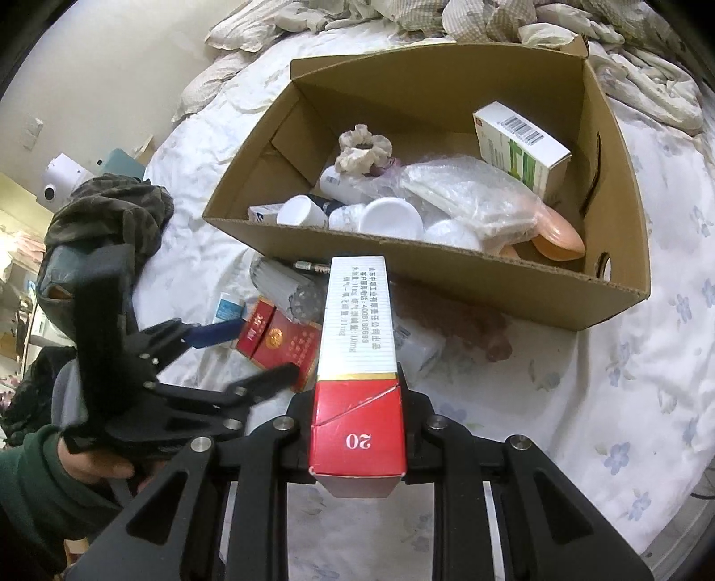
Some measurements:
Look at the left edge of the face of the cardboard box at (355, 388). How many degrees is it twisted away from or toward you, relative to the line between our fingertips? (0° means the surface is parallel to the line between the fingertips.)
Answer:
4 deg away
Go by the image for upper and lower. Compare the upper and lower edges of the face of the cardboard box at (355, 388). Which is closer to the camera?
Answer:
lower
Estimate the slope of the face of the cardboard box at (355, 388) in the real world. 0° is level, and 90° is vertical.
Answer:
30 deg
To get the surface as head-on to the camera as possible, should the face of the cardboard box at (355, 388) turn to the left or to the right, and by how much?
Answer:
turn it 6 deg right
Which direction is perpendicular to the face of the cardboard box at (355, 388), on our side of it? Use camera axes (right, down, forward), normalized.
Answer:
[-0.08, -0.74, -0.66]
